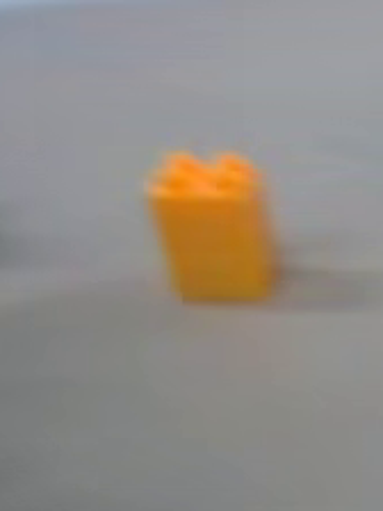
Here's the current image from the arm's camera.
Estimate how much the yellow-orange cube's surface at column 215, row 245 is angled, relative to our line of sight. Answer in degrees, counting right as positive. -11
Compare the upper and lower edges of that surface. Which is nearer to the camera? upper
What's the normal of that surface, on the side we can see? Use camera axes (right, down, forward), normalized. [-0.19, 0.32, -0.93]
